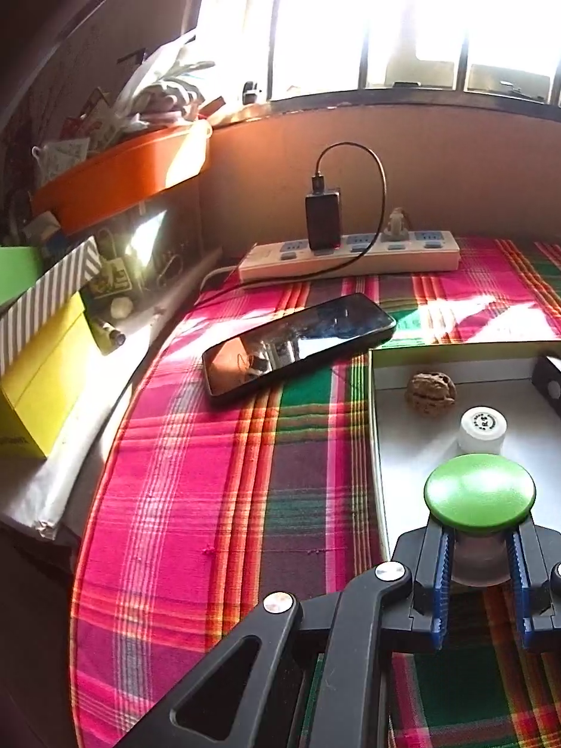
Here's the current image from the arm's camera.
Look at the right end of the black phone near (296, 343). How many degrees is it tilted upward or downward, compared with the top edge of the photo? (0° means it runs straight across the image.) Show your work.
Ends: right (392, 311); left (204, 380)
Result: up by 20 degrees
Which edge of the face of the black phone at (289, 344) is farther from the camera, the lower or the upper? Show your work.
Normal (right, down, forward): (-0.25, -0.76, -0.60)
Result: upper
